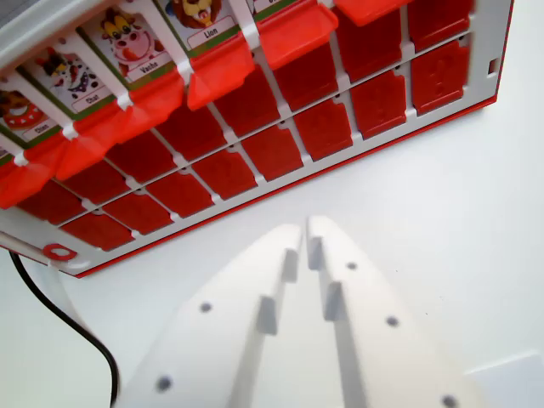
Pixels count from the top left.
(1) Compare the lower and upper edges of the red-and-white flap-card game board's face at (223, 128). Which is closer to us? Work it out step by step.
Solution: Normal (right, down, forward): [0.17, 0.74, -0.65]
Result: upper
